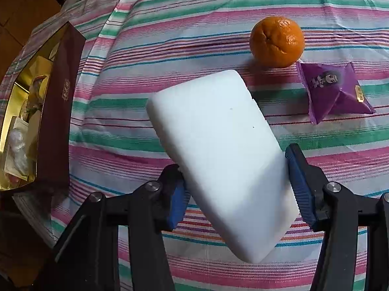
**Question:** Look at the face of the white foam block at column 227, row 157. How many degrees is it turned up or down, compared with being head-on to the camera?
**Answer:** 5 deg up

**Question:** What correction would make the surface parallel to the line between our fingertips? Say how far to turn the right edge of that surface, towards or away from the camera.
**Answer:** turn it 32 deg towards the camera

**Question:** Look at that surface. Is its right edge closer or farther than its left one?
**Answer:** farther

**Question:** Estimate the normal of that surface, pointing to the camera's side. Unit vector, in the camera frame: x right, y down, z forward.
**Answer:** x=0.34, y=-0.12, z=-0.93

